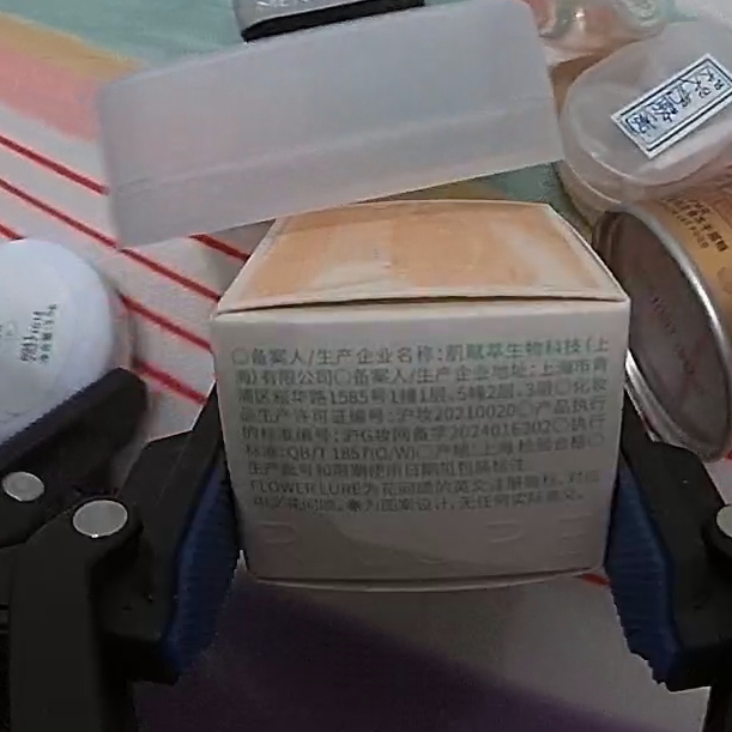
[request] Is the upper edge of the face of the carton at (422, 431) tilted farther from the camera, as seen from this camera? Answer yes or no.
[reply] no
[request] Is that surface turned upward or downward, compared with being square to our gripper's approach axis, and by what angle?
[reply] up by 8°
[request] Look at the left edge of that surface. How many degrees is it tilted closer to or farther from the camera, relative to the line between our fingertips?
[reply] closer by 1°
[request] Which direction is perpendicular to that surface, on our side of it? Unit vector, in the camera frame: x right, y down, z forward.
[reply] [-0.04, 0.35, -0.93]
